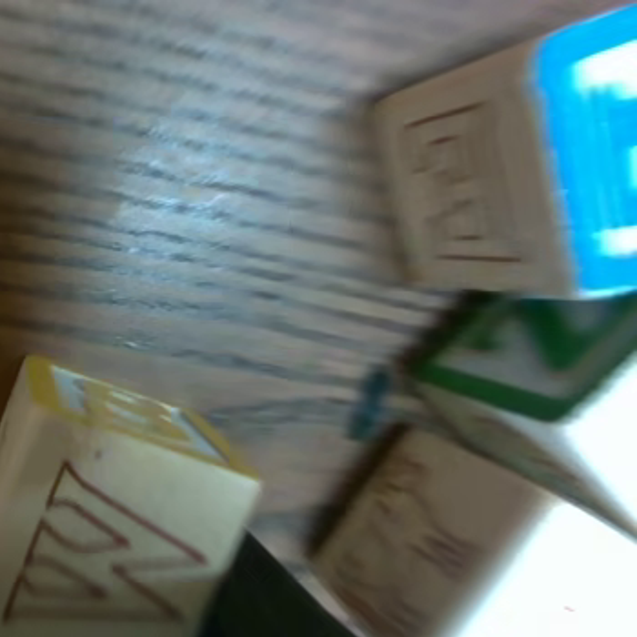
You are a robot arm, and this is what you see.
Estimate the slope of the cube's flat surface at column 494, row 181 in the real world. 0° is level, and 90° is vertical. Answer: 90 degrees.
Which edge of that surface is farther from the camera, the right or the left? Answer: Left.
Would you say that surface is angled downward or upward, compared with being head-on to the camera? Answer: Down.
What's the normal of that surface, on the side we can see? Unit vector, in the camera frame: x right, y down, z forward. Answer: (-0.87, 0.31, -0.38)
